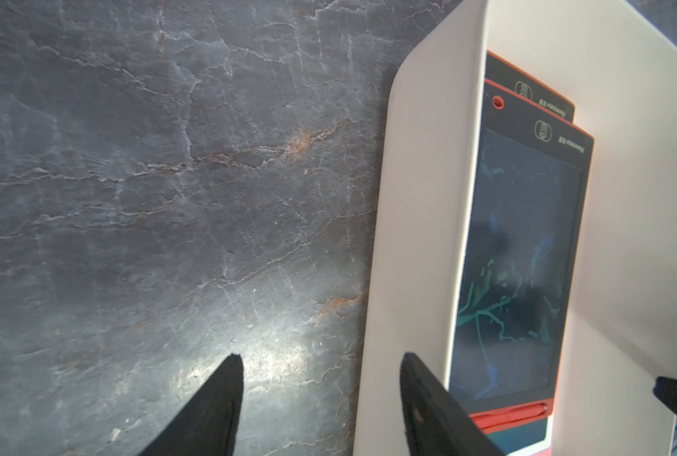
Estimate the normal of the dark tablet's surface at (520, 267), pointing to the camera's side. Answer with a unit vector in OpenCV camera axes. (0.45, 0.07, -0.89)
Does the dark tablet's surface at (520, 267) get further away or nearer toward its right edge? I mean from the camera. further away
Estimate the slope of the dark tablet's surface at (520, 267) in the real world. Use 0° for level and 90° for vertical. 0 deg
